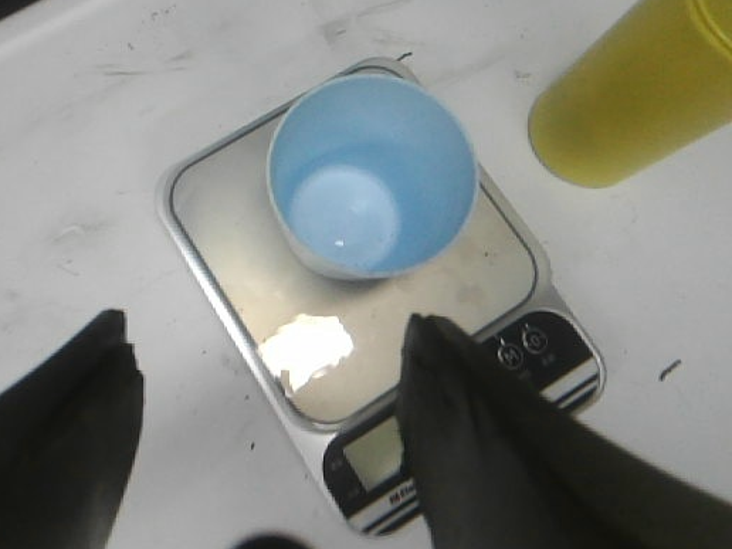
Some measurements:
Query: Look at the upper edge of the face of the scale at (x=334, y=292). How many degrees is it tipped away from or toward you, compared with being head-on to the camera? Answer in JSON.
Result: {"direction": "away", "degrees": 6}
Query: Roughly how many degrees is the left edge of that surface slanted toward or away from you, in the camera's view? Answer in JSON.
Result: {"direction": "toward", "degrees": 7}
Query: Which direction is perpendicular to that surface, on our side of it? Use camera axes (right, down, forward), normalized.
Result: [0.17, -0.13, -0.98]
